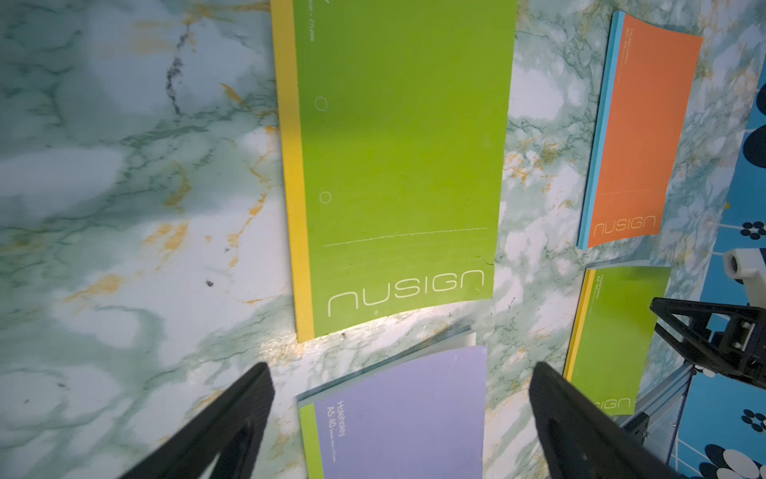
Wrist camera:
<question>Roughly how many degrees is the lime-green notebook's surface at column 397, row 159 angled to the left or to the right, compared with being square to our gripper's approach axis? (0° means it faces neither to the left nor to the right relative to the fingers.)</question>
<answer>26 degrees right</answer>
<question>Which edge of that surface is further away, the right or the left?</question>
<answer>right</answer>
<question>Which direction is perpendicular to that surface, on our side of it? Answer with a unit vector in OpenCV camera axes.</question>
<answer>[0.39, 0.26, -0.89]</answer>
